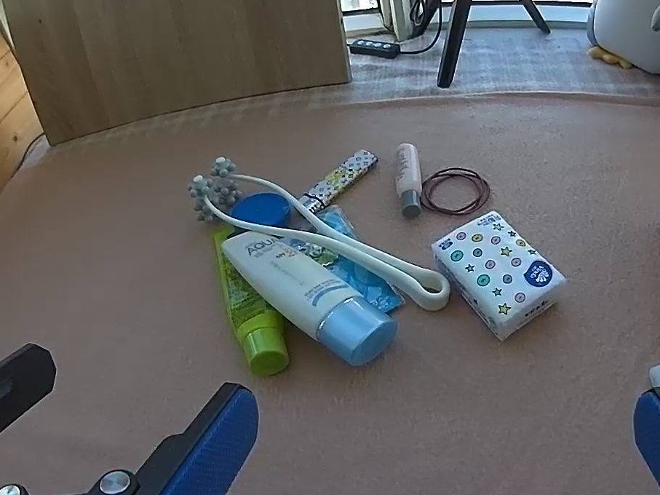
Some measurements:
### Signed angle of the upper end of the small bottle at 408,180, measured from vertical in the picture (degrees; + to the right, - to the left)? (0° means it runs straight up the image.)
-4

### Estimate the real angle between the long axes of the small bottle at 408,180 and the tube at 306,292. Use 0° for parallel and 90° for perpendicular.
48 degrees

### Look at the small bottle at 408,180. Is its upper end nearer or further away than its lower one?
Further away

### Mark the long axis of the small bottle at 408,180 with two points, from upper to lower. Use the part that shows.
406,143 and 411,218

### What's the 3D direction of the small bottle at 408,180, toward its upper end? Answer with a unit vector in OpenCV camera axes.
(0.04, -0.83, 0.56)

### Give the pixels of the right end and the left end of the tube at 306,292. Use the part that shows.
385,350 and 230,232

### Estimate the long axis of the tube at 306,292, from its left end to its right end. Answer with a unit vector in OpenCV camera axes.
(0.68, 0.44, -0.59)

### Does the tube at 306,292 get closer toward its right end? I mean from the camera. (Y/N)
Y

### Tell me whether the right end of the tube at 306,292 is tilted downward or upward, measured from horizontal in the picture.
Downward

